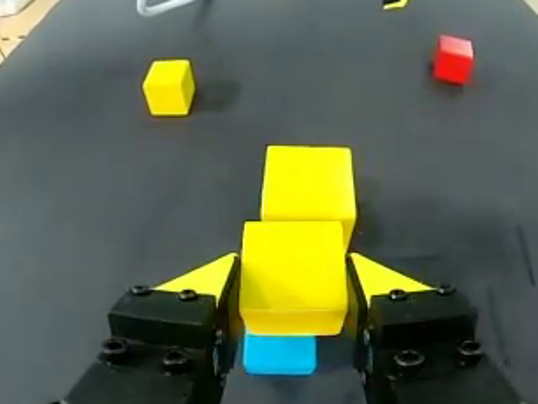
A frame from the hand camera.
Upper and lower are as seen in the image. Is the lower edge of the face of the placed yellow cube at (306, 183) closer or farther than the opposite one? Closer.
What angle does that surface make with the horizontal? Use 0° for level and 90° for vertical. 1 degree.
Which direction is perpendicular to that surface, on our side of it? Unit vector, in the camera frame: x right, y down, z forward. x=-0.06, y=-0.53, z=-0.85
